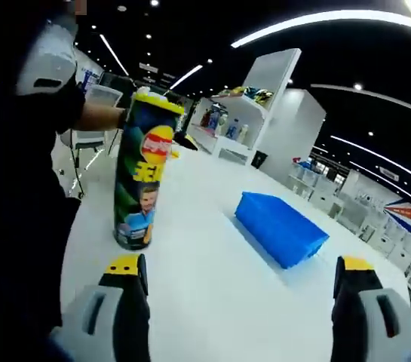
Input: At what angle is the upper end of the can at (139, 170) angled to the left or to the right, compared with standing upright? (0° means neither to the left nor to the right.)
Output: 1° left
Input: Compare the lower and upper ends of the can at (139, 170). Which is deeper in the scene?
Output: lower
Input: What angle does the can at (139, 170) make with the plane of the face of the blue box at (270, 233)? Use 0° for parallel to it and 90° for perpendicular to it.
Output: 2°
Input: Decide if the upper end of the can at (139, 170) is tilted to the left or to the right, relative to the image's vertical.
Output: right
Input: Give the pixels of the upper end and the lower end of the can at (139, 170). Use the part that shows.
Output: (162, 92) and (133, 250)
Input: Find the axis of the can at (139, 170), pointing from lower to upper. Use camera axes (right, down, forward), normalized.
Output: [0.31, -0.89, -0.33]
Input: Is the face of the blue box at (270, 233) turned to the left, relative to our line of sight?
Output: yes
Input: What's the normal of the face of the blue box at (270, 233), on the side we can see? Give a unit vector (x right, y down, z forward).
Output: [-0.86, -0.18, -0.47]
